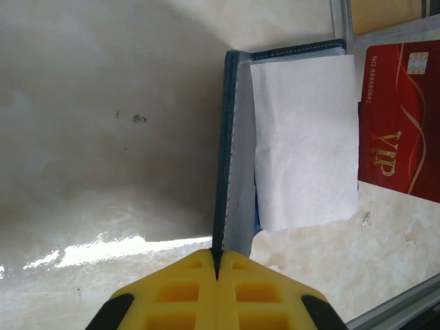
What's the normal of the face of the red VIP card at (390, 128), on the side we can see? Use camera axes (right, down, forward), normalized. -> [-0.85, 0.19, -0.50]
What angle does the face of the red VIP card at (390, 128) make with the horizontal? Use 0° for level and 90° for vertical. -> 90°
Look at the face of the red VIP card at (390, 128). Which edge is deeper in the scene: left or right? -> the left edge
